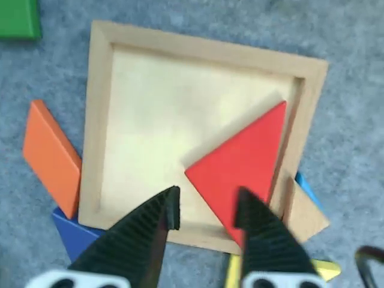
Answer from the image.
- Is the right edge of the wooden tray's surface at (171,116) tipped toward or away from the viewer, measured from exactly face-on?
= toward the viewer
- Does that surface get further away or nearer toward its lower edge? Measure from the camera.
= further away
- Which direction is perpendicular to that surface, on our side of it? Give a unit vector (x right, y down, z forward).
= [-0.09, 0.24, -0.97]
